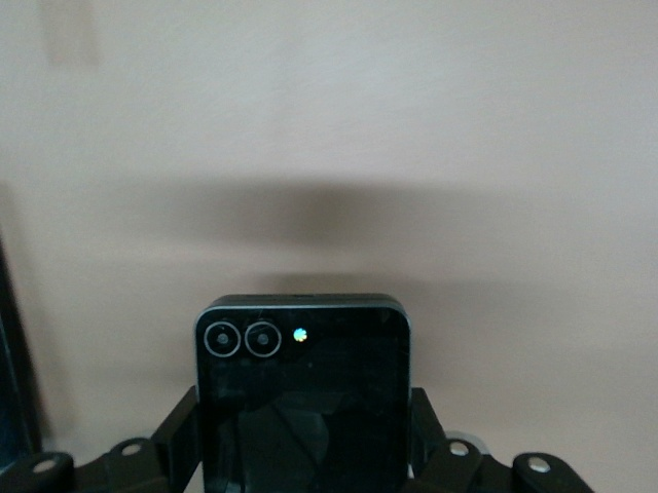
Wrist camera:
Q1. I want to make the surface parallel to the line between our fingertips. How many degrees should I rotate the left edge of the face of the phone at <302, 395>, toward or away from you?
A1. turn it 1° away from me

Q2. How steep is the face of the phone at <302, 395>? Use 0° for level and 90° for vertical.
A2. 8°

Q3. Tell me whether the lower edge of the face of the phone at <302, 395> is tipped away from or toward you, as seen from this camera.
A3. away

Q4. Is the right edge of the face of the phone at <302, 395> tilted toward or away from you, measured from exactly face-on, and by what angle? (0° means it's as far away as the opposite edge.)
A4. 4° toward

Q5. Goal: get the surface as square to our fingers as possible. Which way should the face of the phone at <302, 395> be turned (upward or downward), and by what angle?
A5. turn it 1° up

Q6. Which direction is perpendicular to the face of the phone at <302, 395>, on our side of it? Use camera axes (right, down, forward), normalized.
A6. [0.00, 0.10, -0.99]

